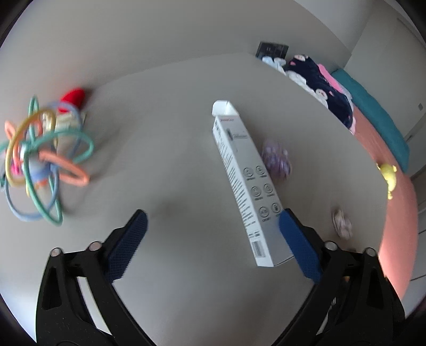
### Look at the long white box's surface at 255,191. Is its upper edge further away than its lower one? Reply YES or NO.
YES

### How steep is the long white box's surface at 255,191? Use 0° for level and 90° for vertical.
1 deg

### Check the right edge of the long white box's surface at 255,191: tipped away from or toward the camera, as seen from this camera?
away

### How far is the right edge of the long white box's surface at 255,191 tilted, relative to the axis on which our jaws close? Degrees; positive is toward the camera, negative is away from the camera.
-8

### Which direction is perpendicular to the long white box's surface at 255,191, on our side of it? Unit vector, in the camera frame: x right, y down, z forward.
(0.14, -0.47, -0.87)

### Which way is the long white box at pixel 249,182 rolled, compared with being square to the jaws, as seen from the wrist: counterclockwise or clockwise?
counterclockwise

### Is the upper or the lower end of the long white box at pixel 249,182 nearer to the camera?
lower

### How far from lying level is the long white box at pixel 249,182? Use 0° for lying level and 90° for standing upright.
1 deg

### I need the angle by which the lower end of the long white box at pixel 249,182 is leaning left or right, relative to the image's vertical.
19 deg right

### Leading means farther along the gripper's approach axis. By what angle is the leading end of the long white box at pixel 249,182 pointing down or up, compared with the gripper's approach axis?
48 deg up

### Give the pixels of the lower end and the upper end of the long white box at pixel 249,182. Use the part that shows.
275,266 and 218,100

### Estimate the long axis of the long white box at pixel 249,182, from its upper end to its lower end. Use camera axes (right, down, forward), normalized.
(0.24, 0.88, -0.42)

